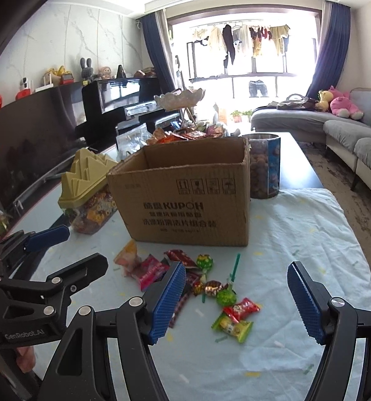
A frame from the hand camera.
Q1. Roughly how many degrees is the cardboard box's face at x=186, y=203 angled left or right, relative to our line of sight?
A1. Left by 21°

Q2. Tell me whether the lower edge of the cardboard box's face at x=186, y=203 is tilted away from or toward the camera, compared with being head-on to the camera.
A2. Away

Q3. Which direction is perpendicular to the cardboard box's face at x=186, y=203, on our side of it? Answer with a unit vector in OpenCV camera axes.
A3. x=-0.30, y=0.56, z=-0.77

